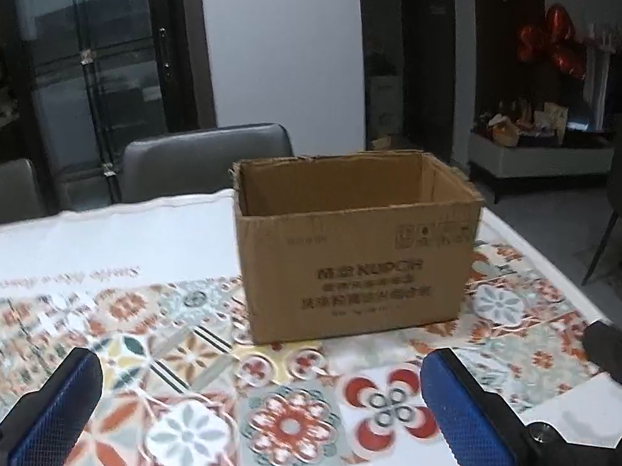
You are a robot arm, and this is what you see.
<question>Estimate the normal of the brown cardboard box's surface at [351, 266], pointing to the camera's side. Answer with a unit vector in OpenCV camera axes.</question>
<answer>[0.14, 0.51, -0.85]</answer>
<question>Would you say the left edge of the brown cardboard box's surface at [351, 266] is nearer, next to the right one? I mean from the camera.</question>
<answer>Yes</answer>
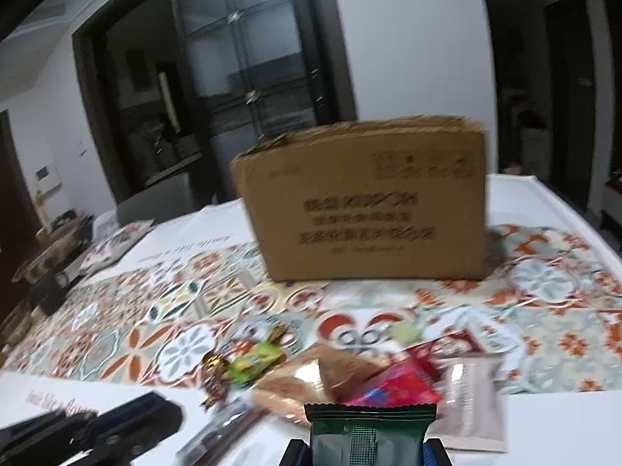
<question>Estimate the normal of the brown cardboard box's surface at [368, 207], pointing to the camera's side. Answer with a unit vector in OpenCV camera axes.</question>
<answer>[-0.30, 0.46, -0.83]</answer>
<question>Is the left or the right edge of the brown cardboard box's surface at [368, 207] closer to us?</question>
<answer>Right</answer>
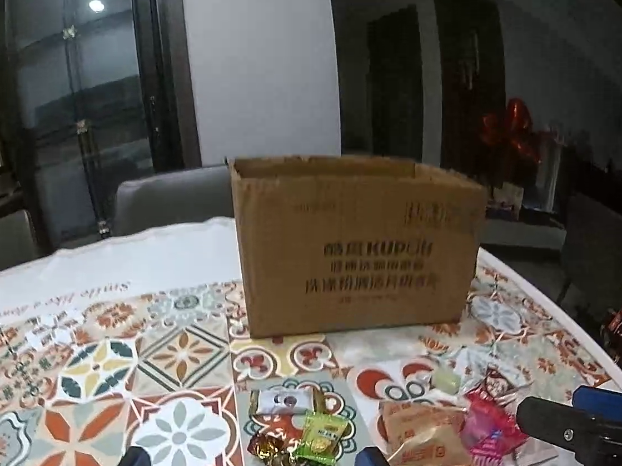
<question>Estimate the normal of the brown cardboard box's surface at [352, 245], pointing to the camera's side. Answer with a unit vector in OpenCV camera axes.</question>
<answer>[0.21, 0.35, -0.91]</answer>
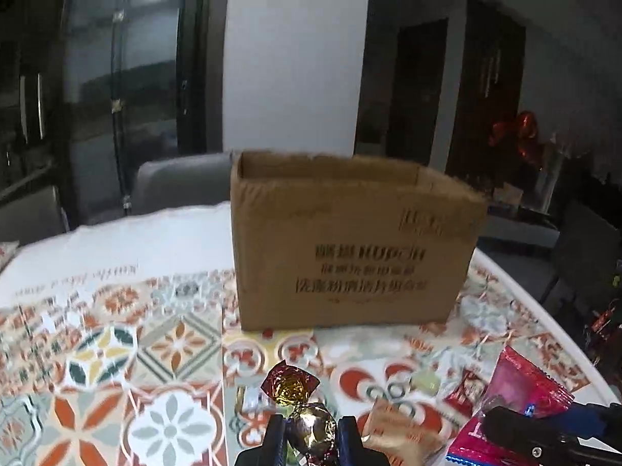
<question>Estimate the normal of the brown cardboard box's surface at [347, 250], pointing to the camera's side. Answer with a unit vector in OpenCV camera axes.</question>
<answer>[0.15, 0.42, -0.89]</answer>
